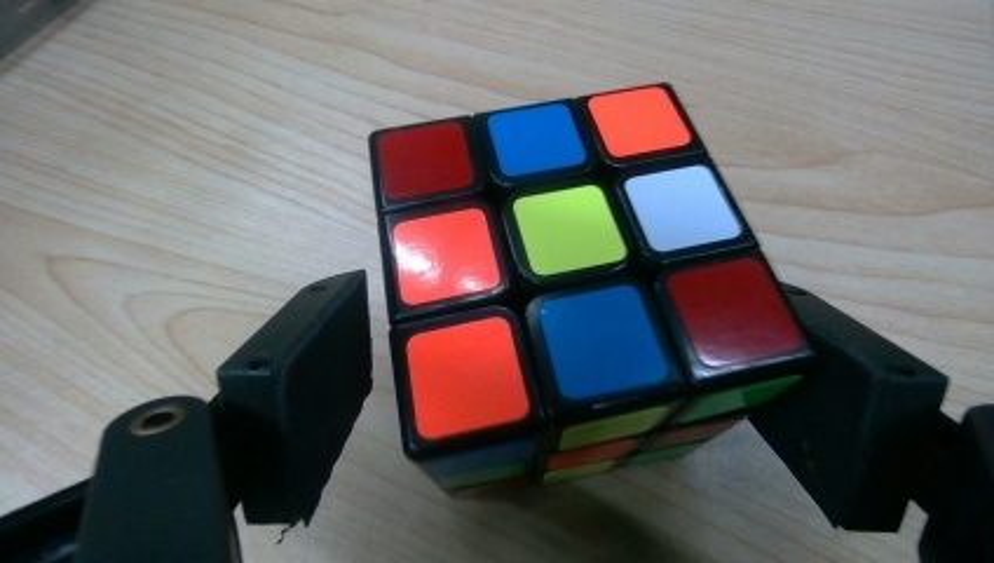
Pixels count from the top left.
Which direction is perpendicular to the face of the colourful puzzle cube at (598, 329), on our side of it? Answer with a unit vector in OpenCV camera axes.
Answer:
x=-0.01, y=-0.43, z=-0.90
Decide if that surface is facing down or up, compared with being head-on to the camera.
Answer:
Up
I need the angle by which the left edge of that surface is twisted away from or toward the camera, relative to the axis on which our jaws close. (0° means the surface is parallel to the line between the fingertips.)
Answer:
Away by 1°
